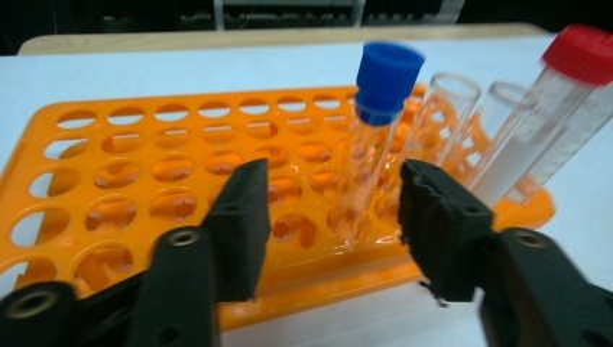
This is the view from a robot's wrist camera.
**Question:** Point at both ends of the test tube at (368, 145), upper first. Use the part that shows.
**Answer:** (397, 44) and (341, 239)

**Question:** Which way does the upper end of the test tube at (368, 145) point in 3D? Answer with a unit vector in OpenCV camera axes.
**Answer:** (0.07, -0.66, -0.74)

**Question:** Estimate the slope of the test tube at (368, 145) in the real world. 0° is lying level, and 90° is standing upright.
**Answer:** 86 degrees.

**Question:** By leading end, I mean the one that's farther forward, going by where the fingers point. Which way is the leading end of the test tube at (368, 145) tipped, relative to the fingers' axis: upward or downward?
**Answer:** Downward.

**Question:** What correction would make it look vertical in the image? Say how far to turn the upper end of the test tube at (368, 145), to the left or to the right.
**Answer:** Turn it to the left by 16 degrees.

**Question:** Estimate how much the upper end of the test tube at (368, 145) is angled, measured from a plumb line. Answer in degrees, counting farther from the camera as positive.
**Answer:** -4

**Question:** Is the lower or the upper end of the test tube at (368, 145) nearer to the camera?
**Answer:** The upper end.

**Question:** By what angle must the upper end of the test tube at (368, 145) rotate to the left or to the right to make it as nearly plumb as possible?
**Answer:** Turn it to the right by 2 degrees.

